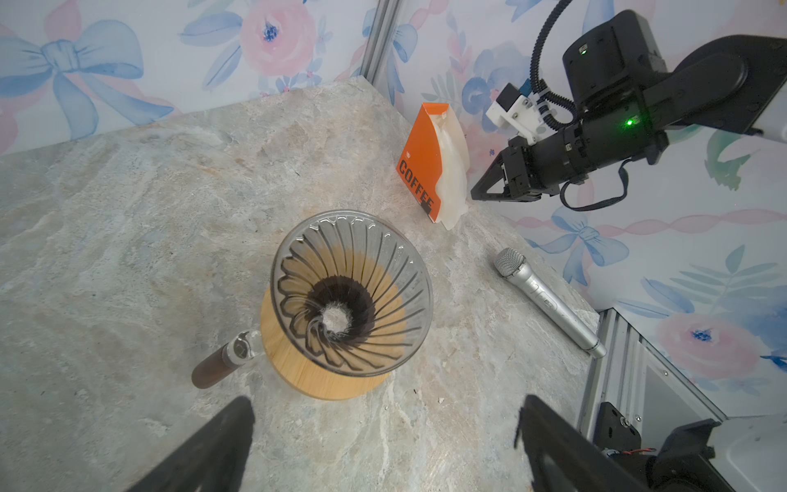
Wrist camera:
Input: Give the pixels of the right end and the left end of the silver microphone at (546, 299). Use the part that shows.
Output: (604, 355) and (499, 253)
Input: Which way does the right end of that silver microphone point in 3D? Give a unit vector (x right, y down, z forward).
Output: [0.74, 0.67, 0.02]
